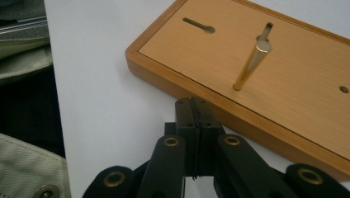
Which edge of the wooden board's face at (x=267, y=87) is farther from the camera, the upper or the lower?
Upper.

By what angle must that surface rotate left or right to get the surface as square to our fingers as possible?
Turn it 2° left.

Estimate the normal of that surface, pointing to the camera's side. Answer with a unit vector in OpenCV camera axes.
(0.03, -0.46, -0.89)

